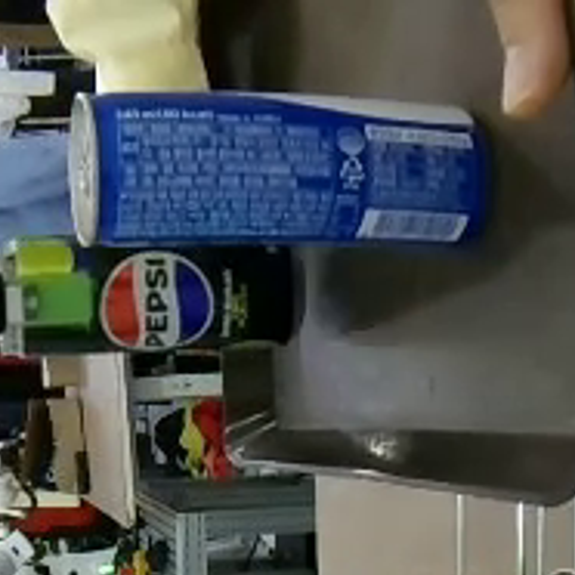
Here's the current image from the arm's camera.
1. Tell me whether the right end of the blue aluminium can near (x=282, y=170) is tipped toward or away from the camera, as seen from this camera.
Away from the camera.
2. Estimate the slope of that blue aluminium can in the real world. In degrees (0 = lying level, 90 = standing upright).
88 degrees.
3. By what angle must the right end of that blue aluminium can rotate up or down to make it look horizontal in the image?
Turn it 3 degrees up.
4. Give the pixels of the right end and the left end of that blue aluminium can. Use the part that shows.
(x=493, y=188) and (x=71, y=166)
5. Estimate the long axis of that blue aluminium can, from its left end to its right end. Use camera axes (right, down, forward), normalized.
x=0.95, y=0.02, z=0.32
